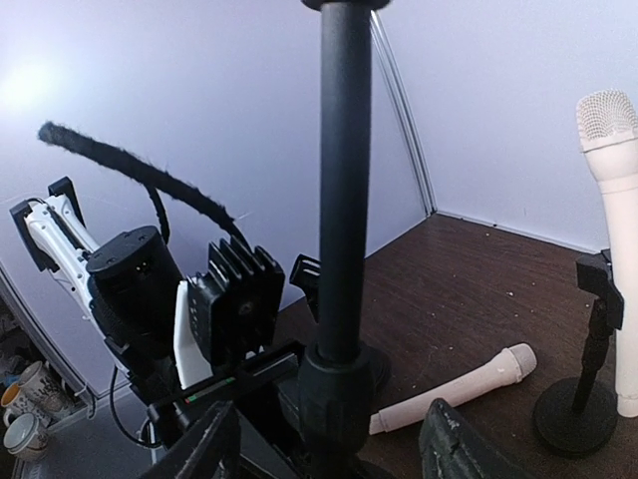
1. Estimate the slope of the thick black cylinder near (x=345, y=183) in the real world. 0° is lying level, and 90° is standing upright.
69°.
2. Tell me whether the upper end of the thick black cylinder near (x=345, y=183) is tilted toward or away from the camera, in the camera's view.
Toward.
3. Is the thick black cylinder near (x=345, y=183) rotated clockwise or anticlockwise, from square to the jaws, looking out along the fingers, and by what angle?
Clockwise by 3°.
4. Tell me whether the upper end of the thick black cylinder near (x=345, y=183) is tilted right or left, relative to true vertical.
Right.
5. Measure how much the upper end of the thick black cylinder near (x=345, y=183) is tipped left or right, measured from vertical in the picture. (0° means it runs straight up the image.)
Right by 2°.
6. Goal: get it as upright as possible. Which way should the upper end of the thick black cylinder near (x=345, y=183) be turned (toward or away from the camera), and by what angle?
Turn it toward the camera by 3°.
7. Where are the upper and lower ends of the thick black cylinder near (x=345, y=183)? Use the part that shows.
(x=350, y=3) and (x=335, y=362)
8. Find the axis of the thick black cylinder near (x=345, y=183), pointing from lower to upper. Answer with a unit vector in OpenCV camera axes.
[0.02, -0.93, -0.36]
